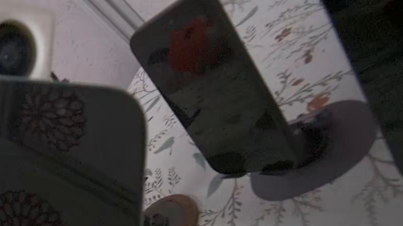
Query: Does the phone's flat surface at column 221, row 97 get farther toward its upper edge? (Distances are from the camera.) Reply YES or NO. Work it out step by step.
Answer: Normal (right, down, forward): x=-0.46, y=0.66, z=-0.60
Result: NO
